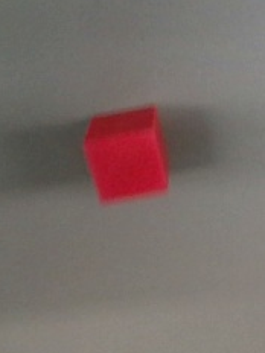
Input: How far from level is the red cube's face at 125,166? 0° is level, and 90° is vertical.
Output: 2°
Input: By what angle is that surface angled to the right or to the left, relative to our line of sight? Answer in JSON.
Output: {"direction": "left", "degrees": 6}
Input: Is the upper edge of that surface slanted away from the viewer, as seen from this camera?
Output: no
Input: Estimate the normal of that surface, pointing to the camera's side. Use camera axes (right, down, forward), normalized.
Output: [-0.08, 0.42, -0.90]
